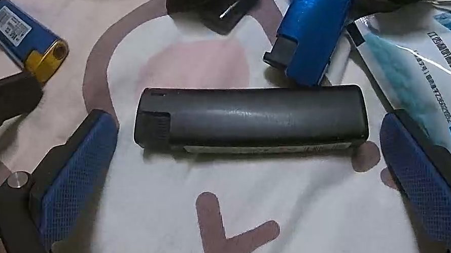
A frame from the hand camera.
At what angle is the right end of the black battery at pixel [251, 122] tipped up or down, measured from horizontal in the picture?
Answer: up by 1°
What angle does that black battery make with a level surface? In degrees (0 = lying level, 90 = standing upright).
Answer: 1°
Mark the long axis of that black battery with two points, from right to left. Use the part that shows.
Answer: [368, 116] and [133, 119]
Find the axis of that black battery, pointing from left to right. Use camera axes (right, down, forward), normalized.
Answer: (0.99, 0.00, -0.15)
